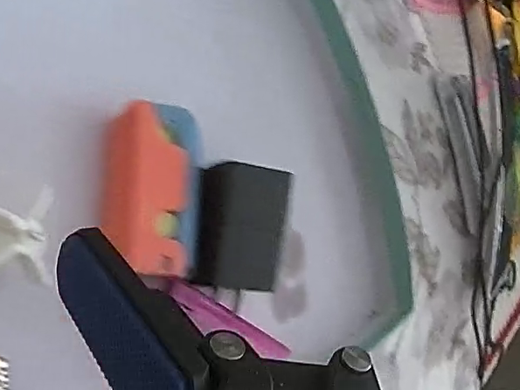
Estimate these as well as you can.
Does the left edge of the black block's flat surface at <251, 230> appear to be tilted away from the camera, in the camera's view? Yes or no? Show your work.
Normal (right, down, forward): (0.61, -0.04, -0.79)
Result: no

